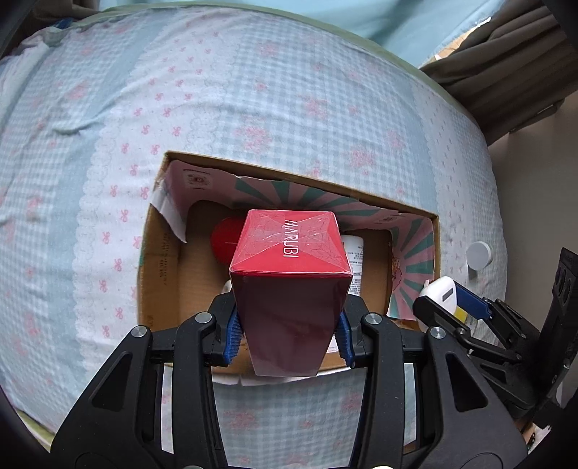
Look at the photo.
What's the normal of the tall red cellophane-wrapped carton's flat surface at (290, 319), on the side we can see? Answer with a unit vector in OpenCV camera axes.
(-0.02, 0.55, -0.83)

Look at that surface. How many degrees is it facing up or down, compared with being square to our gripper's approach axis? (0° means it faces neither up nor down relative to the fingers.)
15° down.

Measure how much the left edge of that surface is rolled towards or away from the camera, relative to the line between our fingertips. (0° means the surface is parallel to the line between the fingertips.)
2° away from the camera.

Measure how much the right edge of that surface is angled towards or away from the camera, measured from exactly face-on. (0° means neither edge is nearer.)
2° towards the camera.

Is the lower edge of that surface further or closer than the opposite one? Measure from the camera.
Further.

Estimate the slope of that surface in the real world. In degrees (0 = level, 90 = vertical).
45°.

